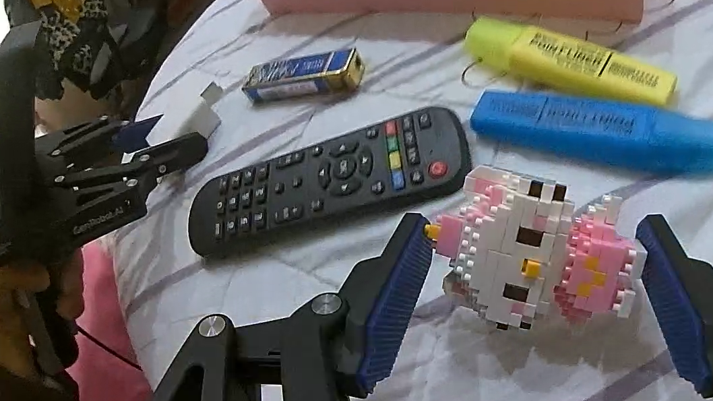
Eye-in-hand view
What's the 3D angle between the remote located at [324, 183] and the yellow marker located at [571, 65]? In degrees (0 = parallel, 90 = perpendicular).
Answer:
45°
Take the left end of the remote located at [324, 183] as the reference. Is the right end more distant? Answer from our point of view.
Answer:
No
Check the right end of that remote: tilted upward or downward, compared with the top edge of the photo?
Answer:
Upward
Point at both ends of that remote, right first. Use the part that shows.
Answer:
[469, 140] and [183, 225]
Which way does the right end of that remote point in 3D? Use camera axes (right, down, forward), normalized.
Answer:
[0.91, -0.27, -0.33]
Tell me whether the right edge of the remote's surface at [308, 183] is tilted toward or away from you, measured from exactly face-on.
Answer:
Toward me
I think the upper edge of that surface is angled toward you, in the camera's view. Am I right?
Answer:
No
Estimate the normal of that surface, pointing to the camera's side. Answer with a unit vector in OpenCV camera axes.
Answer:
[-0.43, -0.47, -0.77]
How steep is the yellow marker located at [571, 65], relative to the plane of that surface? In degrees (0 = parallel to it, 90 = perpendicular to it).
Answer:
1°
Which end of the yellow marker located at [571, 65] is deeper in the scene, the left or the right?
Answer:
The left end
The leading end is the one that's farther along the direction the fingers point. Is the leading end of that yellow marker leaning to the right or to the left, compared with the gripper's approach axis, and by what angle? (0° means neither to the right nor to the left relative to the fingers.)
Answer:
63° to the left
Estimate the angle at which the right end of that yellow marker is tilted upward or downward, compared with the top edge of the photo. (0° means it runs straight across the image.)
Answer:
16° downward
